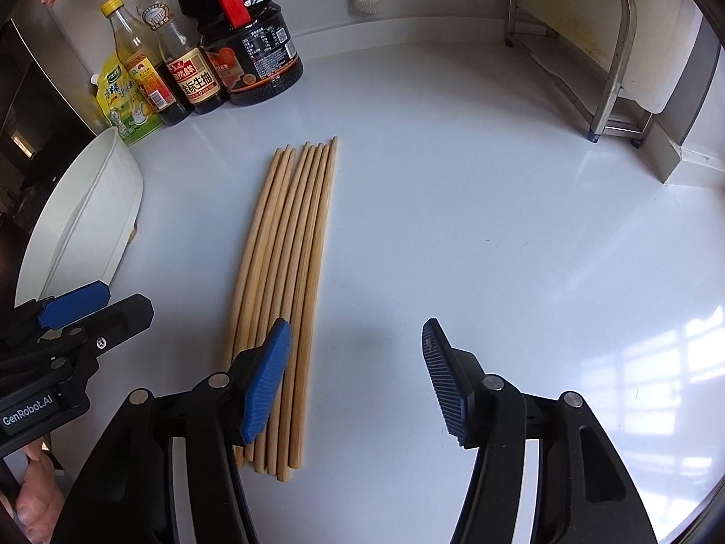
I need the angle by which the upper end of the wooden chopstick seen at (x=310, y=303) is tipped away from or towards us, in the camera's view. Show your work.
Ends: upper (x=335, y=136); lower (x=295, y=468)
Axis, lower to upper (right, down, forward): (0.06, -0.92, 0.38)
Result: Away by 22°.
